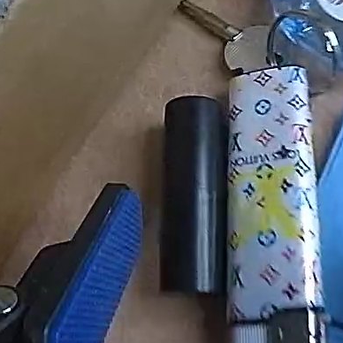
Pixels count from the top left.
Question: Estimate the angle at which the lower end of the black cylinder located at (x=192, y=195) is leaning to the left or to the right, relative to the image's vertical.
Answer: 1° left.

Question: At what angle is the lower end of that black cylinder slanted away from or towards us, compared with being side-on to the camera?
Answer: 15° towards.

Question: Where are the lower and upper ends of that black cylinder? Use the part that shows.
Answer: (x=191, y=296) and (x=194, y=94)

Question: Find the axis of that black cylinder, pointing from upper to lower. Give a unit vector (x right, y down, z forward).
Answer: (-0.04, 0.96, -0.29)

